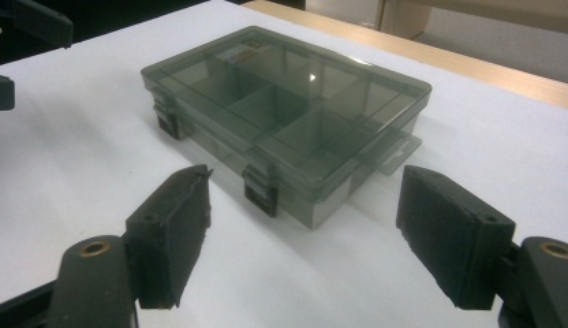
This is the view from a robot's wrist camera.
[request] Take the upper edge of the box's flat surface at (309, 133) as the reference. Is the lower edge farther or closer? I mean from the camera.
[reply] closer
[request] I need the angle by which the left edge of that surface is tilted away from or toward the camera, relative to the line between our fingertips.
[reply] 2 degrees away from the camera
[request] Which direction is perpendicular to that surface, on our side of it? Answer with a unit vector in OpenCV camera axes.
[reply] (-0.01, -0.74, -0.67)
